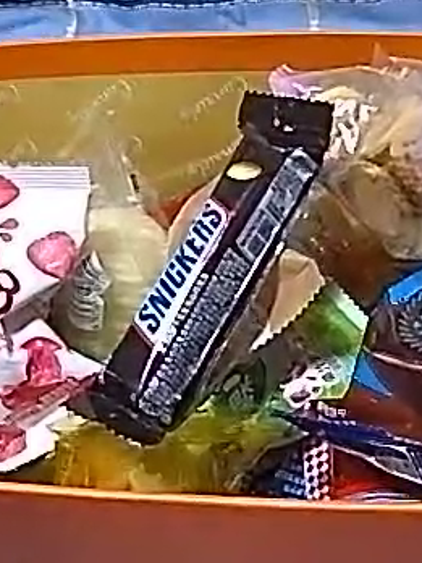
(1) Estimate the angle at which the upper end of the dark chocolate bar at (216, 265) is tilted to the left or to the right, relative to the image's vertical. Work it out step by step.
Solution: Ends: upper (312, 97); lower (123, 434)
Result: to the right by 29°
